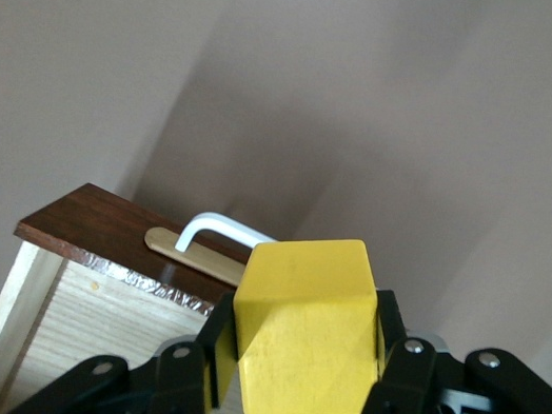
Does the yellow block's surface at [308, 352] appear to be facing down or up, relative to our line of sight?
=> down
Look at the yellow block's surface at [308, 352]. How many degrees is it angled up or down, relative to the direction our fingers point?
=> 1 deg down
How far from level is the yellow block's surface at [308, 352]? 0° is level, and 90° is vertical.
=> 10 deg
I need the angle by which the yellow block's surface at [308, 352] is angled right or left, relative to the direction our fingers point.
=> 1 deg left
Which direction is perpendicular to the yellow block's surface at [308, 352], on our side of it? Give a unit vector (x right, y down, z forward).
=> [-0.15, 0.24, -0.96]
